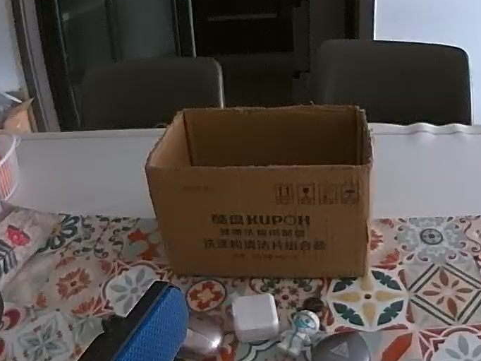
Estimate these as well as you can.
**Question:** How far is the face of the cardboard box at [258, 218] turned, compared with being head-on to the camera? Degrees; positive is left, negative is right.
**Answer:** 10

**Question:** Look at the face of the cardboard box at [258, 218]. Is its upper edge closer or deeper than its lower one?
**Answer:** closer

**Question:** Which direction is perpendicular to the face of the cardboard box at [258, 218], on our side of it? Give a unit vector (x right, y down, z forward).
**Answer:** [-0.17, 0.55, -0.82]

